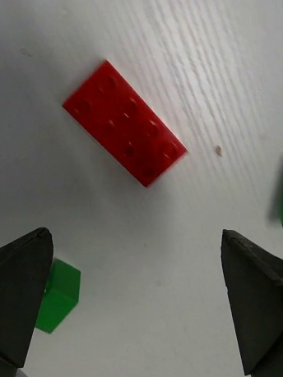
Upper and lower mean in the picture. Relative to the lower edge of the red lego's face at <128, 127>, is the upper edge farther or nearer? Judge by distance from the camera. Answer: nearer
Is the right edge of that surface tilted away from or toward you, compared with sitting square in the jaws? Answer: away from me
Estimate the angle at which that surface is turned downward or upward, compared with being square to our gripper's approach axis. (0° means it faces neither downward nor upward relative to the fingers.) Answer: upward by 23°
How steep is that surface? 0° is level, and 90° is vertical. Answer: 3°
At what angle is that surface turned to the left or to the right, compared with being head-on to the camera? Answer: to the right by 6°
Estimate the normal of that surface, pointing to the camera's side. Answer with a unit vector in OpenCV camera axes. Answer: (0.14, 0.42, -0.89)
